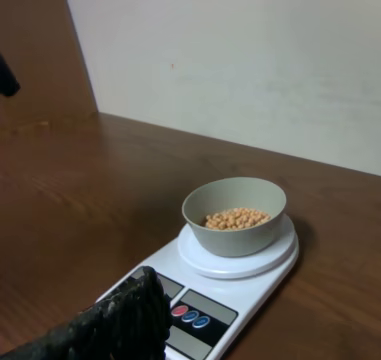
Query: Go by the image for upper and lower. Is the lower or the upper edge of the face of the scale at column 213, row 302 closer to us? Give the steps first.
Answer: Normal (right, down, forward): x=-0.19, y=-0.85, z=-0.48
Result: The lower edge.
